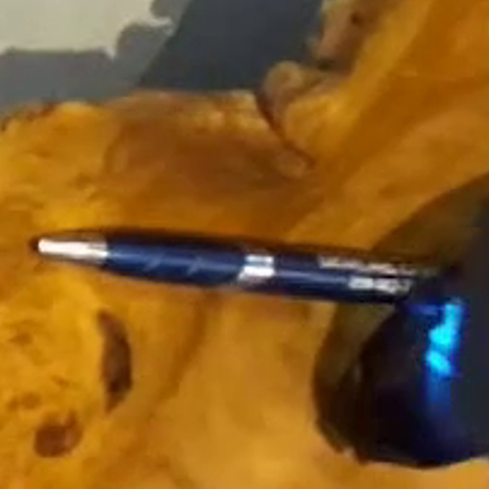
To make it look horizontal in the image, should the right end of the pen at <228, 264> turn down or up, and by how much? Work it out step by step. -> Ends: right <433, 287>; left <37, 243>
Result: Turn it up by 6°.
